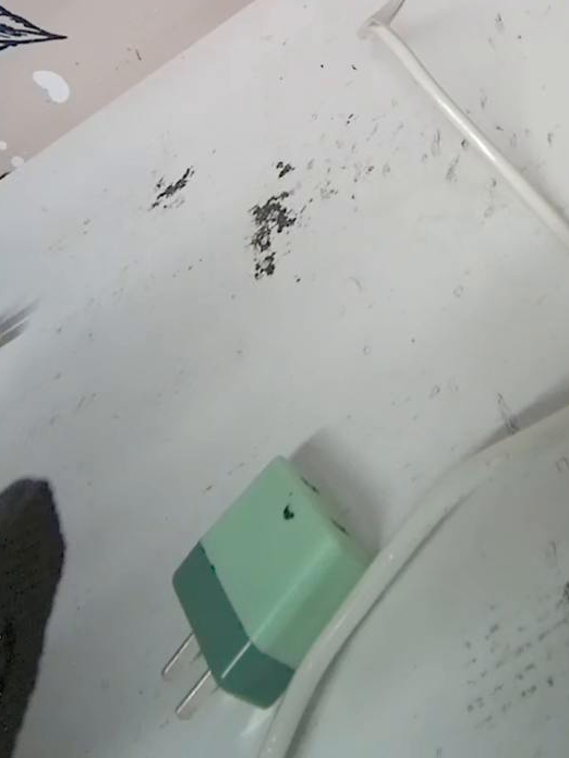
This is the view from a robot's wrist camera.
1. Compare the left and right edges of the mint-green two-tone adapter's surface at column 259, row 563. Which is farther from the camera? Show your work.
Normal (right, down, forward): (-0.53, -0.46, -0.71)
Result: Left.
